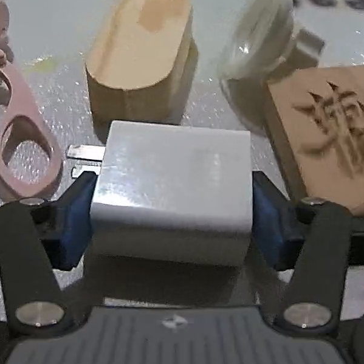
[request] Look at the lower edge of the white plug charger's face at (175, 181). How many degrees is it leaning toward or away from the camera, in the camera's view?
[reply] toward by 37°
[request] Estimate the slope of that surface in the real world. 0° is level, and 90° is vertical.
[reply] 1°
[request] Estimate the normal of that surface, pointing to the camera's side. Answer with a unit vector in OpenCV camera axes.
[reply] [0.03, -0.60, -0.80]
